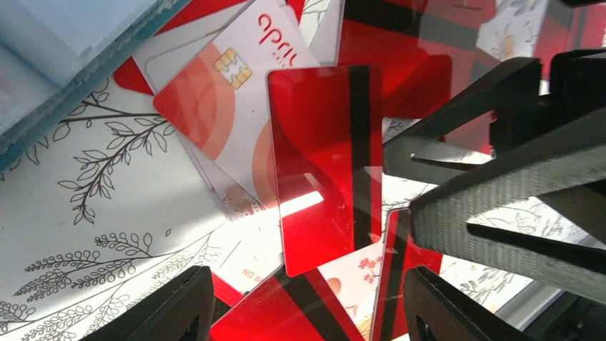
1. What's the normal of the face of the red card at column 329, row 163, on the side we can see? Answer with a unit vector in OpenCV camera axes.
(0.48, 0.23, -0.85)
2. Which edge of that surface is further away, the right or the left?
the right edge
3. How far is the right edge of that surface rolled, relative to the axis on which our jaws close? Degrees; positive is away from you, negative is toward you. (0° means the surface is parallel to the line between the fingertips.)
30
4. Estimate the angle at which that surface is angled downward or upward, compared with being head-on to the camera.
15 deg downward
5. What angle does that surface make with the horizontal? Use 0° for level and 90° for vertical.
0 deg
